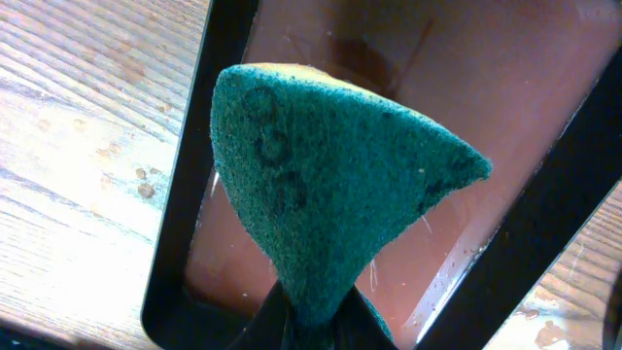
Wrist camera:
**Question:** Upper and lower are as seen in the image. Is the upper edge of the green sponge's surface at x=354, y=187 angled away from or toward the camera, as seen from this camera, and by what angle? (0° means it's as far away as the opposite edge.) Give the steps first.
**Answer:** Normal (right, down, forward): [0.08, 0.24, -0.97]
Result: 17 degrees toward the camera

